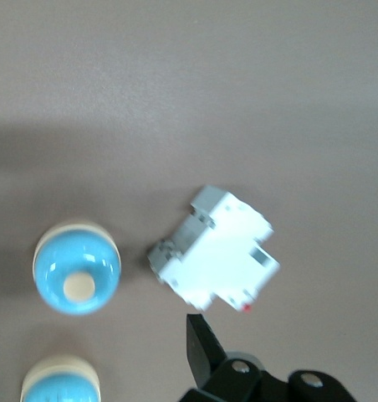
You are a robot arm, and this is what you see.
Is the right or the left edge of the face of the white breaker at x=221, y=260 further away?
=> Right.
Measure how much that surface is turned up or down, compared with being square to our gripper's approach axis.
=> Down by 6 degrees.
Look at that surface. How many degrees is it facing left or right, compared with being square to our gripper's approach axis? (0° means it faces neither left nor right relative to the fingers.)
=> Right by 6 degrees.
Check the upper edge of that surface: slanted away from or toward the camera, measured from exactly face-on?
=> Toward.
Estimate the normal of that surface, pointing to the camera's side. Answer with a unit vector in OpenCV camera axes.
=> x=0.34, y=0.22, z=-0.92
